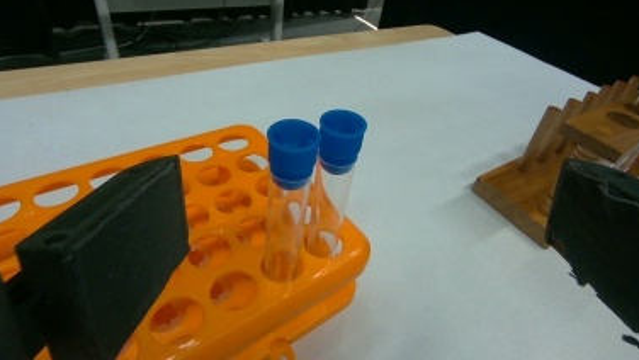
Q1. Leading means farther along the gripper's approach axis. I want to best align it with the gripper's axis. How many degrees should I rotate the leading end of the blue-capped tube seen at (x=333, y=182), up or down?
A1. turn it 67 deg up

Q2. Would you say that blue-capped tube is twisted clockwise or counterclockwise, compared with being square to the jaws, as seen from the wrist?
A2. clockwise

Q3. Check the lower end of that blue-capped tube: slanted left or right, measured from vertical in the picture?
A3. left

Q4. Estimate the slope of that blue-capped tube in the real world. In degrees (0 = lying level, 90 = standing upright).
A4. 87 deg

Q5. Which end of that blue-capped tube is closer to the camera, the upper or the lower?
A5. the upper end

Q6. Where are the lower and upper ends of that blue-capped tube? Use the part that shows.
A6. (x=318, y=256) and (x=347, y=110)

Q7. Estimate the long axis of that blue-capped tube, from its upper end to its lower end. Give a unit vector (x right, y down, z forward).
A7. [-0.12, 0.71, 0.69]

